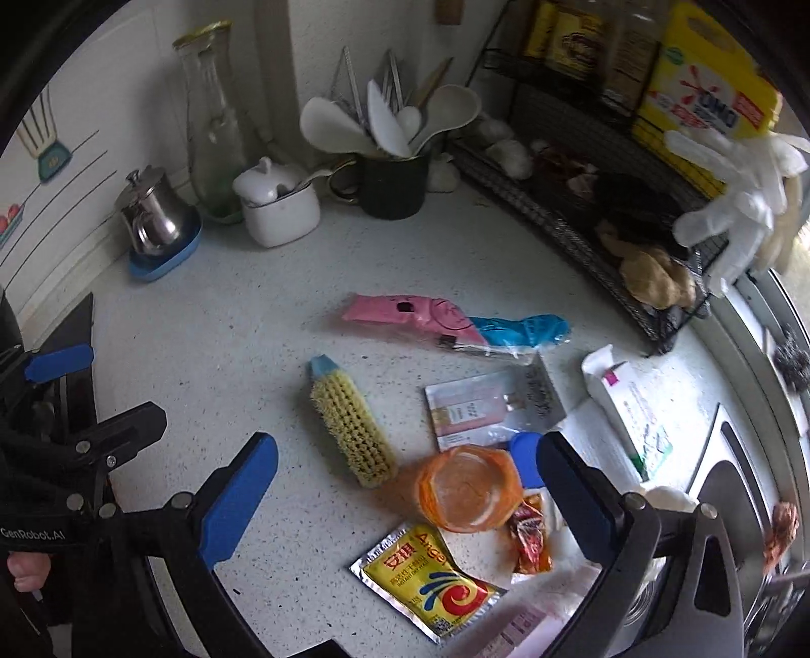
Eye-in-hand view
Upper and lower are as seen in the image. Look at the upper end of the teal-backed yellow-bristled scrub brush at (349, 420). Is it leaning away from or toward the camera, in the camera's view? away from the camera
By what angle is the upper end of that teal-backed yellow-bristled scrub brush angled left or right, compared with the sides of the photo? 29° left
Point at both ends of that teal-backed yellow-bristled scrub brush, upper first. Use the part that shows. (316, 357) and (385, 482)
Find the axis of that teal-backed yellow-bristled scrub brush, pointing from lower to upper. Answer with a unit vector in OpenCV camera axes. x=-0.51, y=-0.79, z=0.33
